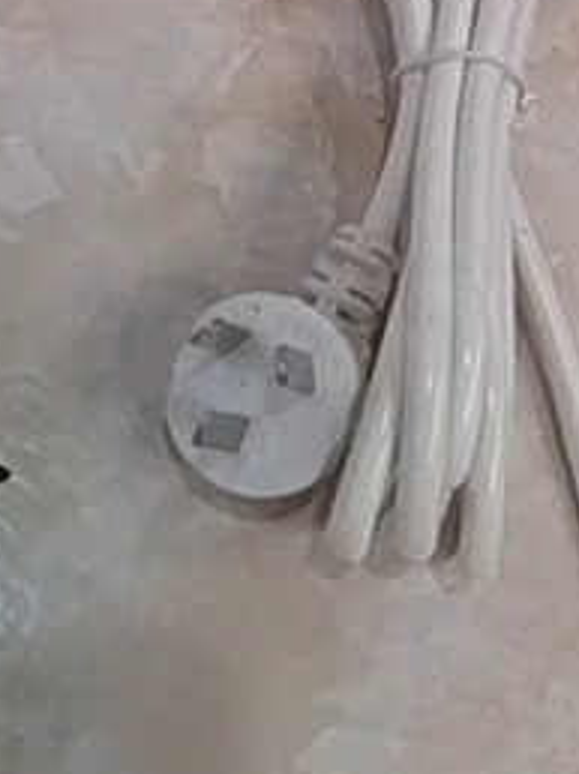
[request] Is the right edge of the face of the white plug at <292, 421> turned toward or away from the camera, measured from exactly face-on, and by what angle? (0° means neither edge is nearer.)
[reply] toward by 12 degrees
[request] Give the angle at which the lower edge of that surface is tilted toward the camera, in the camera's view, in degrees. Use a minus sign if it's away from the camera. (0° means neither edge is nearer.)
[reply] 1
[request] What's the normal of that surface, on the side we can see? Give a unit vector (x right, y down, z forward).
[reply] x=-0.20, y=-0.05, z=-0.98
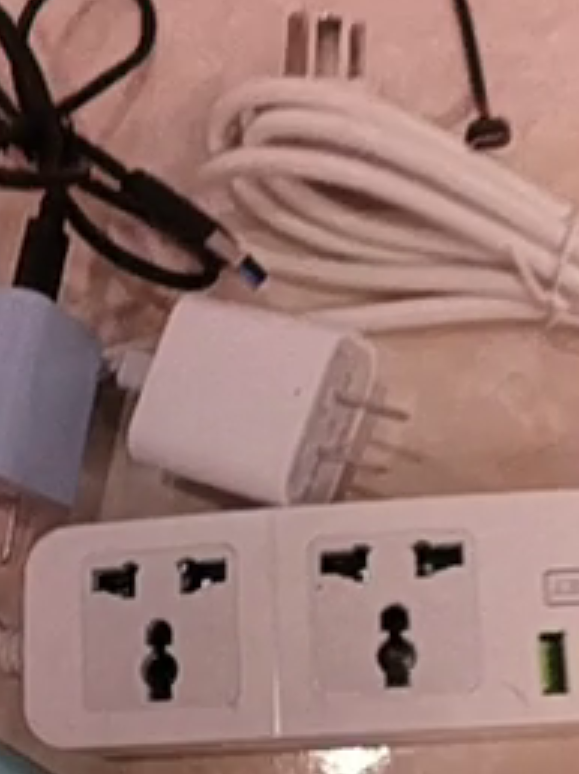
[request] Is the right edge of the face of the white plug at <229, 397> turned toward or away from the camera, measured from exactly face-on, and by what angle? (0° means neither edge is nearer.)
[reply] toward by 20 degrees
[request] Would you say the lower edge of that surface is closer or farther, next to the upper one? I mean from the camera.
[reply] closer
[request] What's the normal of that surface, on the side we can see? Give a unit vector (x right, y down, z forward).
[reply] x=-0.27, y=-0.29, z=-0.92
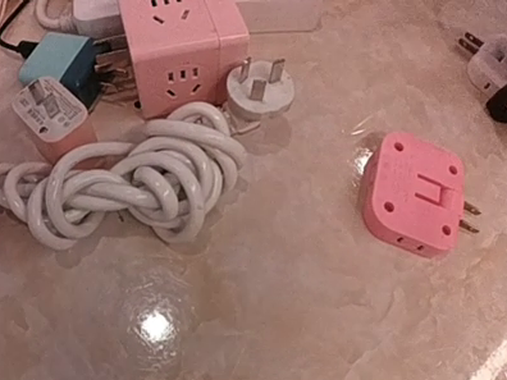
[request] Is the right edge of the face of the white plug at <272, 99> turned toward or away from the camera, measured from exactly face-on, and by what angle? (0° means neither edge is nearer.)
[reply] away by 12 degrees
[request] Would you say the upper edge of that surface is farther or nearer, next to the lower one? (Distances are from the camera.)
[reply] farther
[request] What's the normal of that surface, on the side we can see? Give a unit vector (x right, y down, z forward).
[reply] x=0.14, y=-0.34, z=-0.93
